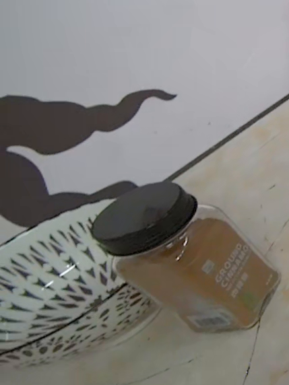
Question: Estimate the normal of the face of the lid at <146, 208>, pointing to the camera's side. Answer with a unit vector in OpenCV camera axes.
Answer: (-0.45, -0.64, -0.62)

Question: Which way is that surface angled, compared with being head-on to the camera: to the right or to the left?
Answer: left

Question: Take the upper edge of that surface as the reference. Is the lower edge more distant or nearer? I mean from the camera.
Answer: nearer

